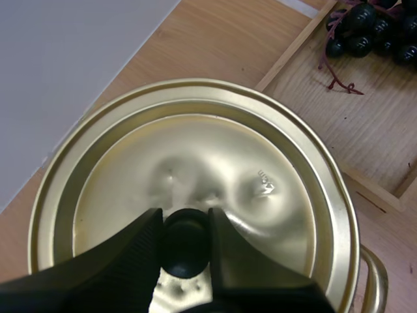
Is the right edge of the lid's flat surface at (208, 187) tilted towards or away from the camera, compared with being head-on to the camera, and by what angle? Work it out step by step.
Normal (right, down, forward): [-0.08, -0.06, -0.99]
Result: 5 degrees towards the camera
